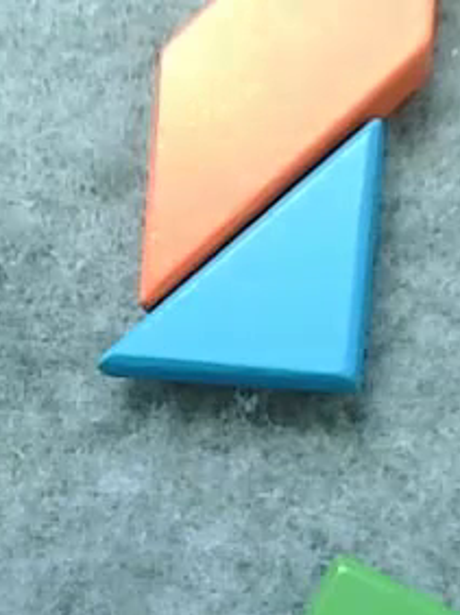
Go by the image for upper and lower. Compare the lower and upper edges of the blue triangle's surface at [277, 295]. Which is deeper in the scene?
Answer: The upper edge.
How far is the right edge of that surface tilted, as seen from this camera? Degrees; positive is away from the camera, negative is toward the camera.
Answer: -7
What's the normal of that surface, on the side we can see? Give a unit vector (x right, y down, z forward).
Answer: x=-0.16, y=-0.31, z=-0.94
